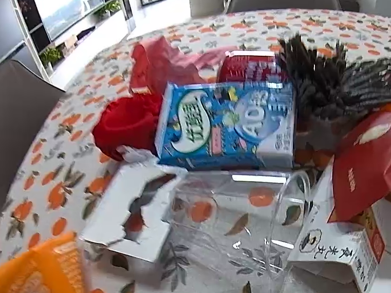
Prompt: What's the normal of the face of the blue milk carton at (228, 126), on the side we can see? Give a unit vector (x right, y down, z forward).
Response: (-0.41, -0.33, -0.85)

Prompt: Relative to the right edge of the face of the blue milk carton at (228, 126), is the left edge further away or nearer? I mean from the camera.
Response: further away

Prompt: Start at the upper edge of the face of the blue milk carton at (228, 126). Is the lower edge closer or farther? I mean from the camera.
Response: closer

